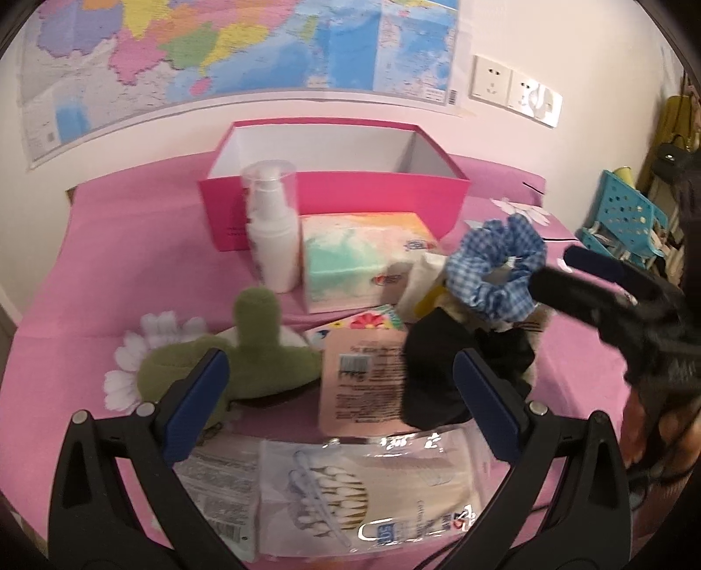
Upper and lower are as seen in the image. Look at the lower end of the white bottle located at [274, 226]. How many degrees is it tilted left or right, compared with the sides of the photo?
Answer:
5° right
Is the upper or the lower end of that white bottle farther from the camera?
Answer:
lower
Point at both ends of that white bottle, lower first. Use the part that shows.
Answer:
[281, 293] and [269, 160]
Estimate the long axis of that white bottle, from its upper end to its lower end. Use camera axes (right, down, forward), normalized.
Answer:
x=-0.05, y=0.80, z=0.59
